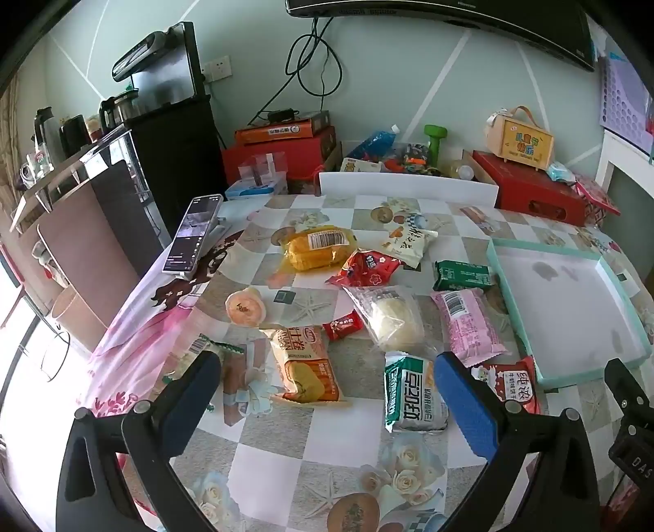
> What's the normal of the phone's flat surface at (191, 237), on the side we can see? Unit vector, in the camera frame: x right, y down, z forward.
(-0.13, -0.47, -0.87)
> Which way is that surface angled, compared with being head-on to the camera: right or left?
left
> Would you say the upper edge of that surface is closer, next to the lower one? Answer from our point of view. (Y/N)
N
